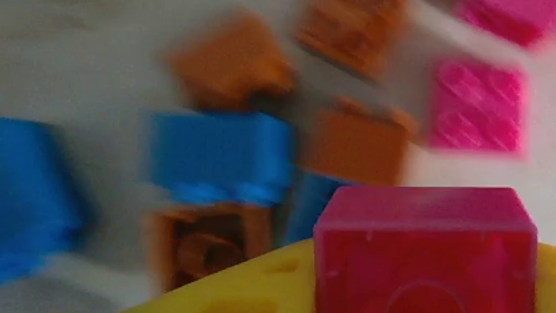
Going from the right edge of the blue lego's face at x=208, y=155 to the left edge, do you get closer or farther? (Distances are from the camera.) farther
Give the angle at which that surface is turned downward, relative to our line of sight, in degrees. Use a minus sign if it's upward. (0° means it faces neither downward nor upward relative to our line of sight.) 2
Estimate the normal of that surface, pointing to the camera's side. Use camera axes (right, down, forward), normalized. (-0.19, 0.03, -0.98)
